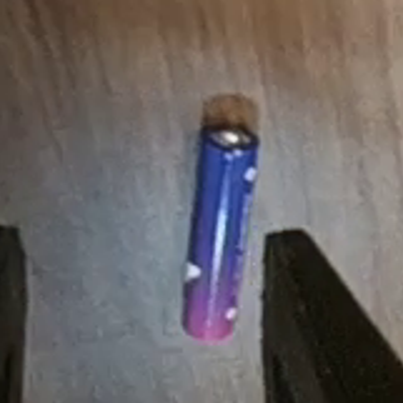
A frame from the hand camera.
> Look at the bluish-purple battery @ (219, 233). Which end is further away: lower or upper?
the lower end
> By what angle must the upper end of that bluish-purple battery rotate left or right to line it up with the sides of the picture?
turn it 7° left
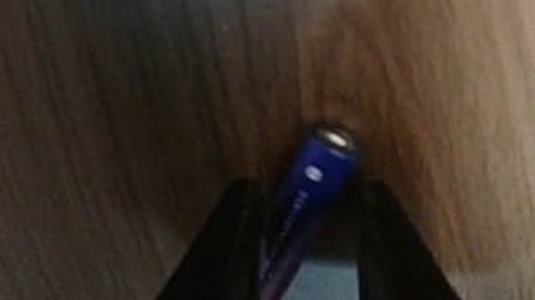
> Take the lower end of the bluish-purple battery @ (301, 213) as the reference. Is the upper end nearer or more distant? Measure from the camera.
nearer
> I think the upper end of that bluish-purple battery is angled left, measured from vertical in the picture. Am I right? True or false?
false
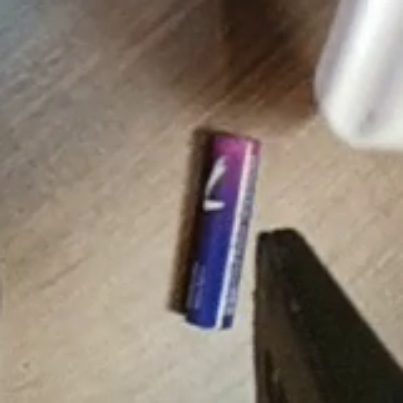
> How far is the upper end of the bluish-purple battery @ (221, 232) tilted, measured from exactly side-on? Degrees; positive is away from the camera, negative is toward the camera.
-2
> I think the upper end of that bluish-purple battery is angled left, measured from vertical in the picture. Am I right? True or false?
false
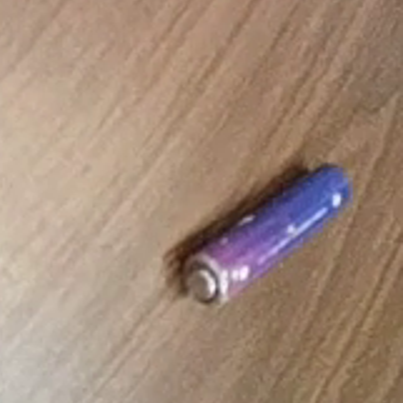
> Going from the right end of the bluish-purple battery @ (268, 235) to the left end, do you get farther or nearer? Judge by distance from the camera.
nearer
